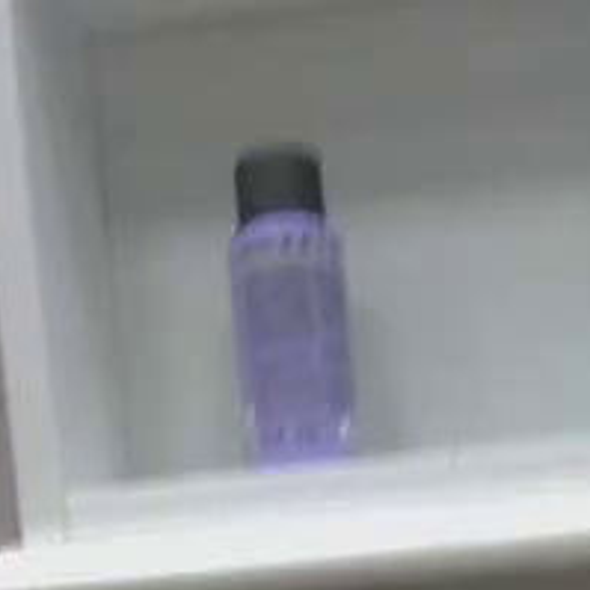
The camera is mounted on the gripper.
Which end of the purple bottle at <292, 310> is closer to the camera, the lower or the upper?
Lower
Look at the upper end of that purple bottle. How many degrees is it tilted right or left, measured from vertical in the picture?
4 degrees left
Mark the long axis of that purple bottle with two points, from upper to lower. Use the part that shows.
<281, 147> and <302, 461>
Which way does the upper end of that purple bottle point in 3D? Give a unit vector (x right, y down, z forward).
[-0.06, -0.95, 0.31]
